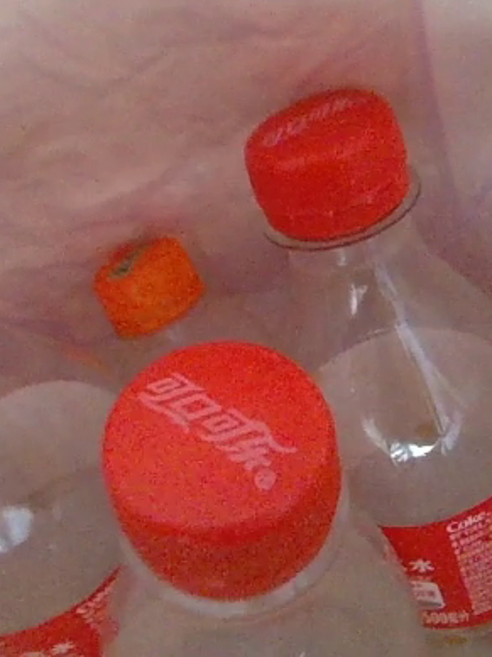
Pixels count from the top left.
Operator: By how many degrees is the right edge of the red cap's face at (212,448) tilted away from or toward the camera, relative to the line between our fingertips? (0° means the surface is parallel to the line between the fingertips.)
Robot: toward the camera by 8°
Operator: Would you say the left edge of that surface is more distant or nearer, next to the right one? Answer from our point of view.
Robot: more distant
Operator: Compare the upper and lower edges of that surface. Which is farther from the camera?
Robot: the upper edge
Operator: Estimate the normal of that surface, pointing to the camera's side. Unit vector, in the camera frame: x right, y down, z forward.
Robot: x=-0.14, y=-0.58, z=-0.80
